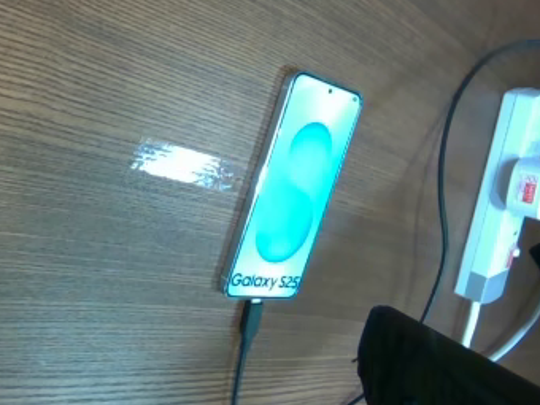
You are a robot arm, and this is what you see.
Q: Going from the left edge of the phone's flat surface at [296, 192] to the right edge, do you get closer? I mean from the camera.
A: No
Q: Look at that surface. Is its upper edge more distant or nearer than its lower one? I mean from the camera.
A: Nearer
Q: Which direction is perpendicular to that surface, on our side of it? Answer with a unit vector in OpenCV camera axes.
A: (0.68, 0.32, -0.65)
